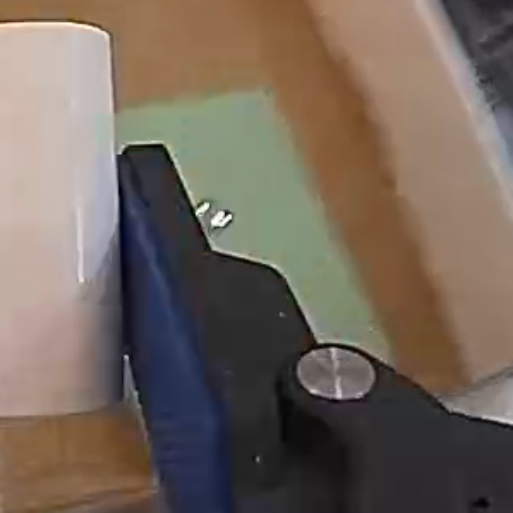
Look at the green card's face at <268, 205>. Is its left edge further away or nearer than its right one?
Nearer.

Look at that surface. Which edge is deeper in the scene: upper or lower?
Upper.

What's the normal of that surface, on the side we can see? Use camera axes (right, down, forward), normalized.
x=0.37, y=-0.45, z=-0.81

